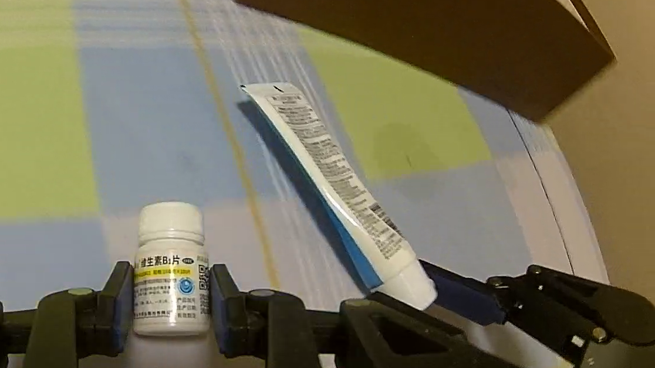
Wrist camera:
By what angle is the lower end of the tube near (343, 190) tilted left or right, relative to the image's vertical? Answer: 33 deg right
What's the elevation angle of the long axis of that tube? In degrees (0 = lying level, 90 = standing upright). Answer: 5 deg
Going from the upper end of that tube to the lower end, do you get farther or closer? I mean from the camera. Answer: Closer
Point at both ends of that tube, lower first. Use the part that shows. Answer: (417, 314) and (260, 71)
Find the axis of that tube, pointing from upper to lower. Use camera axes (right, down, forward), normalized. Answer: (0.54, 0.82, -0.19)
